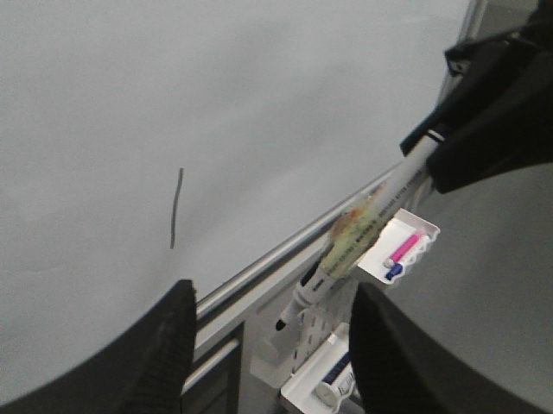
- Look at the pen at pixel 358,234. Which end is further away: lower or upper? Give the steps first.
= Ends: upper 441,135; lower 277,330
Axis, lower to upper (right, down, forward): (0.60, -0.77, -0.22)
Result: the lower end
